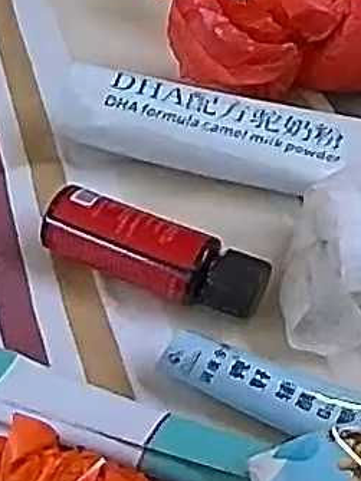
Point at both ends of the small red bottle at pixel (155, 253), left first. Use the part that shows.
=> (46, 210) and (265, 293)
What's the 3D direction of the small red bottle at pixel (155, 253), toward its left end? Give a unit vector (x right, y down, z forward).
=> x=-0.92, y=-0.36, z=0.18
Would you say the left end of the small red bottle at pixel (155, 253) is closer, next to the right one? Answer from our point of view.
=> No
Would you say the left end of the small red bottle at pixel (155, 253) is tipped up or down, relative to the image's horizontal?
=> Up
